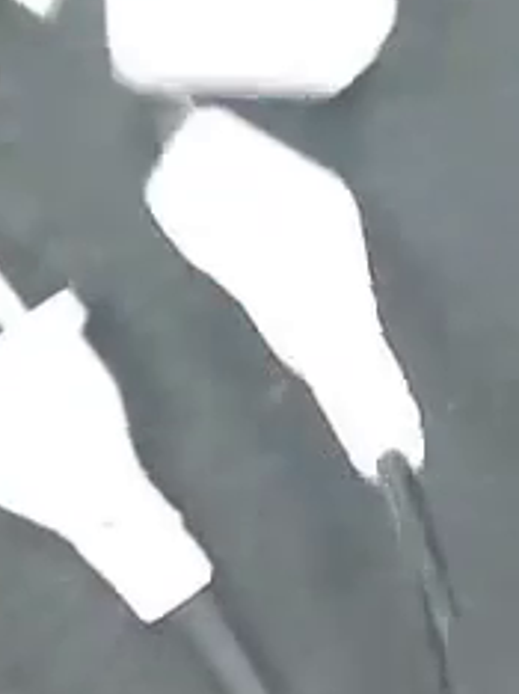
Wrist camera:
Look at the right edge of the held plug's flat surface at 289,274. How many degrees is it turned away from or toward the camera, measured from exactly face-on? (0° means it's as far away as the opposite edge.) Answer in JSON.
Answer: {"direction": "away", "degrees": 6}
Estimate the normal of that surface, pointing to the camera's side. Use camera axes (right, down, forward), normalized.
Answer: [0.07, 0.01, -1.00]
